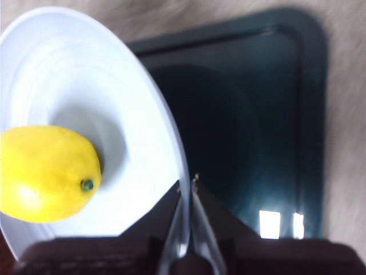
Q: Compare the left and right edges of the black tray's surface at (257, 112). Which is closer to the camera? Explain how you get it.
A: Normal (right, down, forward): [-0.50, 0.04, -0.87]
Result: Right
